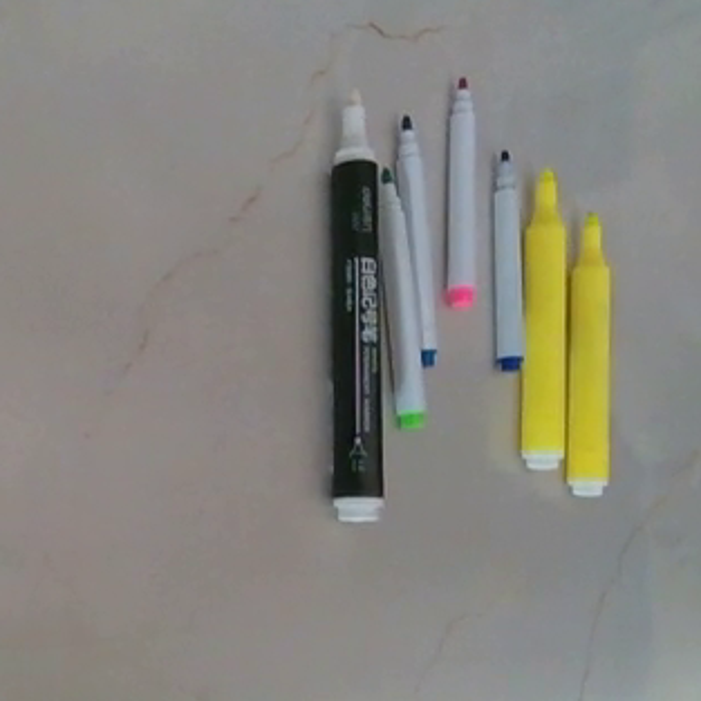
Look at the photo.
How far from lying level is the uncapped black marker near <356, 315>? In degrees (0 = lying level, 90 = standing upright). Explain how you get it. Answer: Ends: lower <359, 522>; upper <352, 92>
Axis, upper to lower (right, down, forward): [0.03, 0.98, -0.21]
Up: [0.78, -0.14, -0.61]
Result: 1 degree
